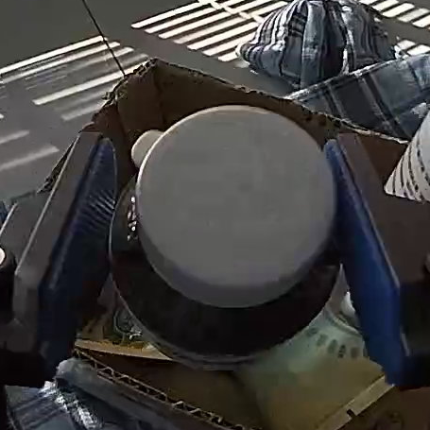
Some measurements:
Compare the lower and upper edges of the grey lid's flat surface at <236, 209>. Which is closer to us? the lower edge
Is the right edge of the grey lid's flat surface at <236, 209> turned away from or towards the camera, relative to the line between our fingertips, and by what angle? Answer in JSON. {"direction": "towards", "degrees": 2}
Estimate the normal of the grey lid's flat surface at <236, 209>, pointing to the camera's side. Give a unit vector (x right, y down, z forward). [-0.02, -0.20, -0.98]
